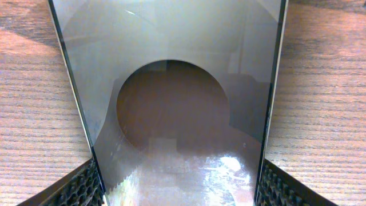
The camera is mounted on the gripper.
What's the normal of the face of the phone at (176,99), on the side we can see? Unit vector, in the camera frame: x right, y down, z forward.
[-0.01, 0.34, -0.94]
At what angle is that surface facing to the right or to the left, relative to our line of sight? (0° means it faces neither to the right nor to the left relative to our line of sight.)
Left by 3 degrees.
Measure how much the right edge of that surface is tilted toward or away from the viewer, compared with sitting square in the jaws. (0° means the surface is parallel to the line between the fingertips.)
0 degrees.
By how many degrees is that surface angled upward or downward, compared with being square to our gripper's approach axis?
Up by 6 degrees.
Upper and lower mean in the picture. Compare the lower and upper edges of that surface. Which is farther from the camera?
Lower.
